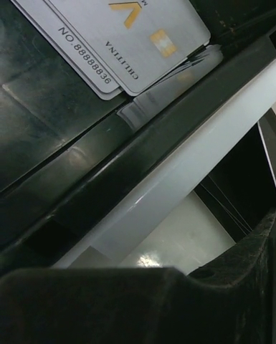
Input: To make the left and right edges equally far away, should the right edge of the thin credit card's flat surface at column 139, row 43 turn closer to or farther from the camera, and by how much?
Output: Turn it closer to the camera by 18°
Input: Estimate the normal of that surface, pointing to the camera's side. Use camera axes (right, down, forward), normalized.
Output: (0.27, 0.04, -0.96)
